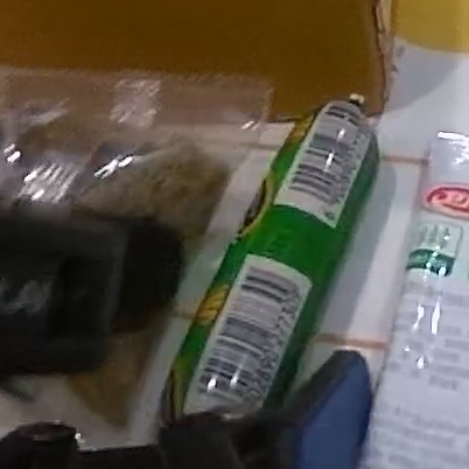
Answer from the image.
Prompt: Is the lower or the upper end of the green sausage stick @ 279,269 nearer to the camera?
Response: Lower

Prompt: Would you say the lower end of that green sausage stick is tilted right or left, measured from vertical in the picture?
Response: Left

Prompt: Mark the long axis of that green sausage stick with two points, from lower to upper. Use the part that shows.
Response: 203,437 and 360,102

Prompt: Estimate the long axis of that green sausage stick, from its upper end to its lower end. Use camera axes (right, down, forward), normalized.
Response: [-0.41, 0.77, -0.49]

